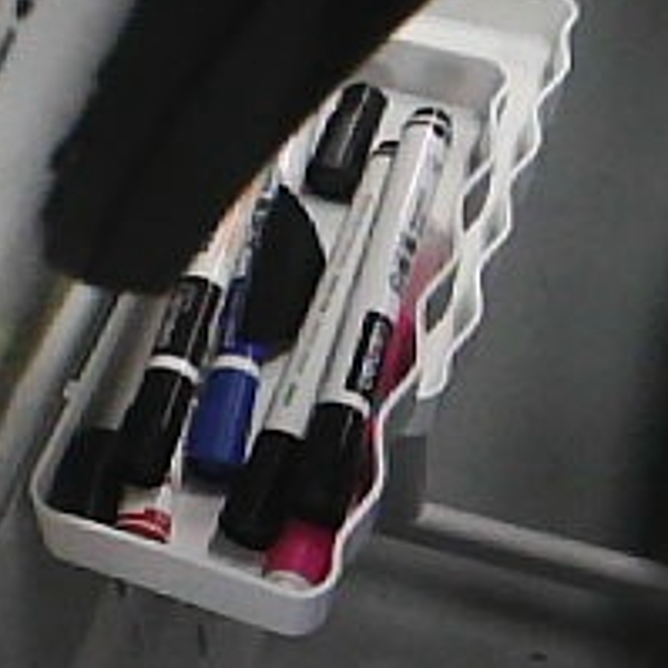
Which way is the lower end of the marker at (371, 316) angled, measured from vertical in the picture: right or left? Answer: left
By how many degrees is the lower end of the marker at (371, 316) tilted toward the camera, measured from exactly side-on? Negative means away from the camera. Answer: 39
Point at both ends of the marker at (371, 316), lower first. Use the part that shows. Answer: (310, 520) and (434, 108)
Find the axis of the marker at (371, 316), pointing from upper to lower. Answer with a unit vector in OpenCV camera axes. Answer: (-0.24, 0.76, -0.60)
